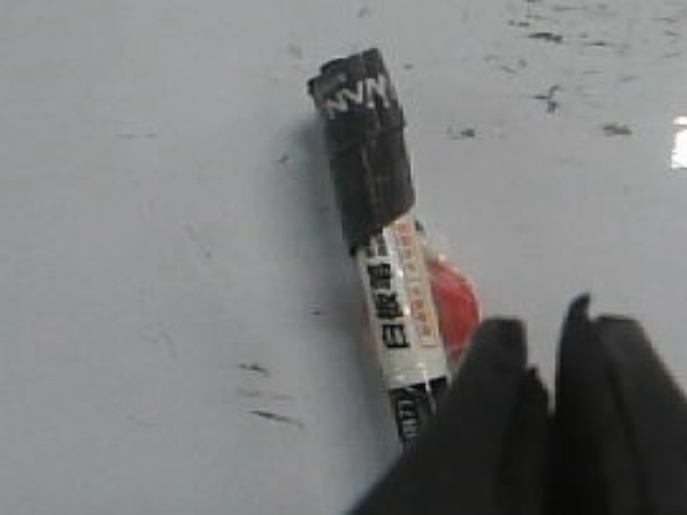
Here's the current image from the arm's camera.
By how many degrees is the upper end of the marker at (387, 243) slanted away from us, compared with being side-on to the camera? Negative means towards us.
1
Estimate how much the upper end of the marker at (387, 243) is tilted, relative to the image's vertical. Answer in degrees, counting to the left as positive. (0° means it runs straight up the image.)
13
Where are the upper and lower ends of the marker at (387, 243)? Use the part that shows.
(343, 54) and (431, 436)
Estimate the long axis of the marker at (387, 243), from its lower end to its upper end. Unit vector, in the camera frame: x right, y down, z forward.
x=-0.23, y=-0.97, z=0.01
